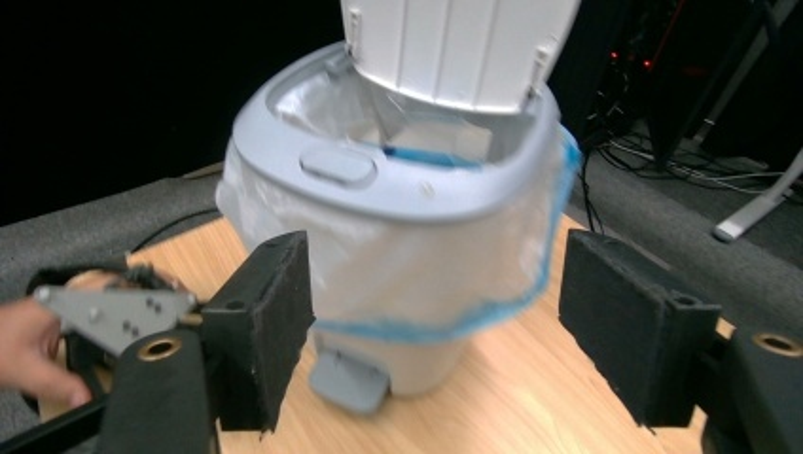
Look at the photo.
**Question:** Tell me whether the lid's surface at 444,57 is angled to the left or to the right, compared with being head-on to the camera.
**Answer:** left

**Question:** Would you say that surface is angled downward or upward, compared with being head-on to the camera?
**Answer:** down

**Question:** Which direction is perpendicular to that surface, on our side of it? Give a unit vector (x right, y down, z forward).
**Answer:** (-0.40, 0.51, -0.76)

